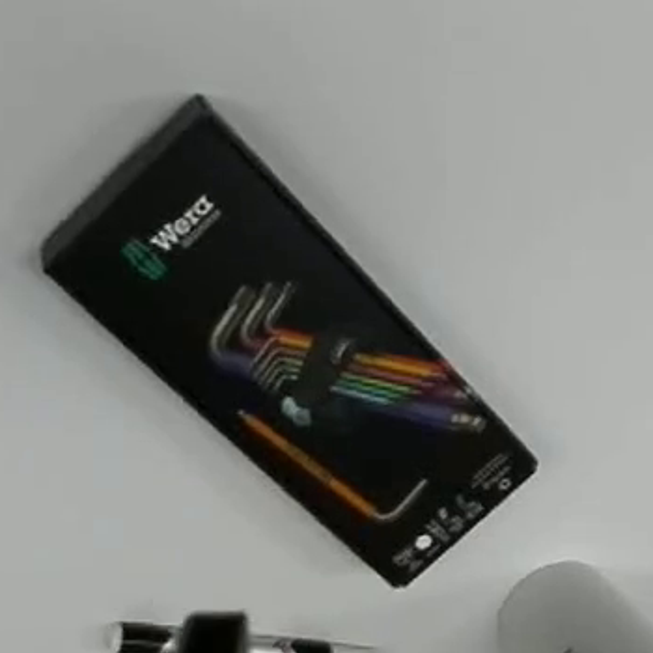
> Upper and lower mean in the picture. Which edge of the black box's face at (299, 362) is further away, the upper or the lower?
The lower edge
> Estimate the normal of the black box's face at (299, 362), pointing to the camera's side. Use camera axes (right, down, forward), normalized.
[0.23, 0.35, -0.91]
